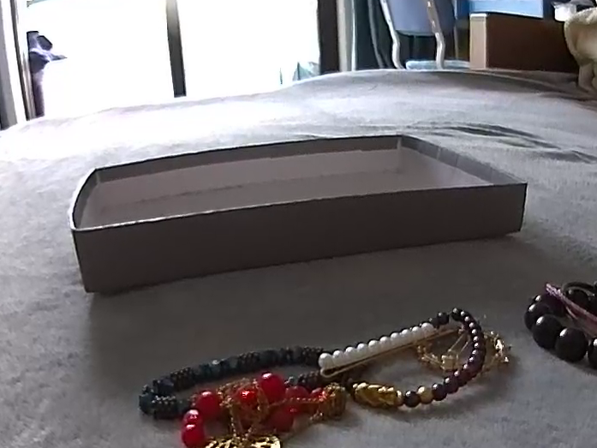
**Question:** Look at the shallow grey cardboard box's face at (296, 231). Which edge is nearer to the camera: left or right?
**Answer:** The left edge

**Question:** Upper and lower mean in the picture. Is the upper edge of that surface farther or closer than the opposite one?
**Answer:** Closer

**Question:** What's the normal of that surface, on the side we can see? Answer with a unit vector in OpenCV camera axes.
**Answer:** [0.30, 0.32, -0.90]

